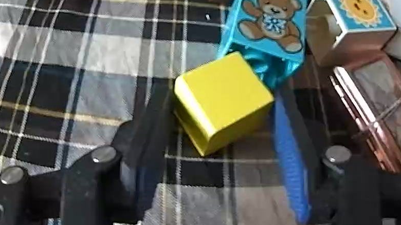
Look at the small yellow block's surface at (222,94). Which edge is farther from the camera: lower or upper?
Upper
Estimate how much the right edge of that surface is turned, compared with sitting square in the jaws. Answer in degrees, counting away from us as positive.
11
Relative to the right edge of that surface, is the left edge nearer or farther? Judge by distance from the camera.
Nearer
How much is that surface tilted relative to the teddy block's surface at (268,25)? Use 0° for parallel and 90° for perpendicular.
1°
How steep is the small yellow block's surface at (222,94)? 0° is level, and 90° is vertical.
3°
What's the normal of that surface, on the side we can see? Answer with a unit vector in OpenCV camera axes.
[0.14, -0.34, -0.93]
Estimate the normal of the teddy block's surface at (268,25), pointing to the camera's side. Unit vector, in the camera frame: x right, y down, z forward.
[0.16, -0.34, -0.93]
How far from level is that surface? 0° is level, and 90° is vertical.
3°
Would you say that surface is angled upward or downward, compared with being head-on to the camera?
Up
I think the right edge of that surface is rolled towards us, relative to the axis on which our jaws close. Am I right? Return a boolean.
False
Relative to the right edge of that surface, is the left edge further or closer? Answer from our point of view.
Closer
